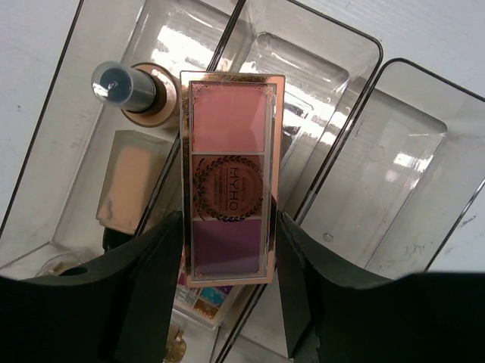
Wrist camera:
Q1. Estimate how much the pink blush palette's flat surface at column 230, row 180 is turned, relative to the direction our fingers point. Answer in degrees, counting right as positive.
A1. 5

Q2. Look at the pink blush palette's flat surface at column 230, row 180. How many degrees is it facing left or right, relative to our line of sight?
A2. 2 degrees right.

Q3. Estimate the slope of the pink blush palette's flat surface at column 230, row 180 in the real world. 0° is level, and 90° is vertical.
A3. 9 degrees.

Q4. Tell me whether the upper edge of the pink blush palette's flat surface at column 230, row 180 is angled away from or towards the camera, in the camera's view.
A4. Towards the camera.

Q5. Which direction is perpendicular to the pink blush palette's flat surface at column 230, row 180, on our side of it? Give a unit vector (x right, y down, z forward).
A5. [0.07, 0.22, -0.97]

